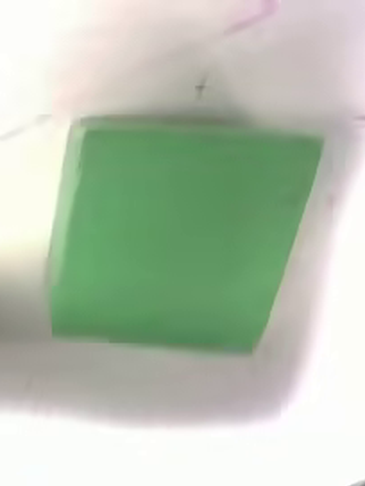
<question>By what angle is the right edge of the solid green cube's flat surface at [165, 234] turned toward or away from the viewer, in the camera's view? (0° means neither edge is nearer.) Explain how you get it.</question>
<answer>Normal (right, down, forward): (0.19, 0.21, -0.96)
Result: Away from the viewer by 10°</answer>
